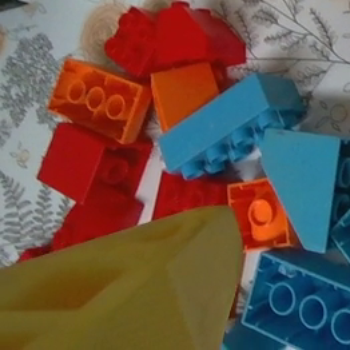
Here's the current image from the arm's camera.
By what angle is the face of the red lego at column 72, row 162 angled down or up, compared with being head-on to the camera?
0°.
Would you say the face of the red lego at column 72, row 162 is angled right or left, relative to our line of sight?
Left.
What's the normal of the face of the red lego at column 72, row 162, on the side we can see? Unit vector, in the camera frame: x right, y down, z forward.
[-0.69, 0.03, -0.72]
